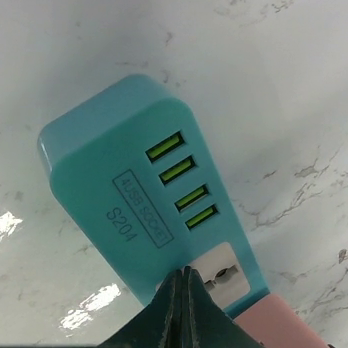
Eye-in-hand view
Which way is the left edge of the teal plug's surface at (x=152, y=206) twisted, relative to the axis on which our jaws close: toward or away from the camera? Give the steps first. Normal (right, down, forward): [0.32, 0.38, -0.87]
Line between the fingertips: [1.00, -0.01, -0.03]
Result: toward
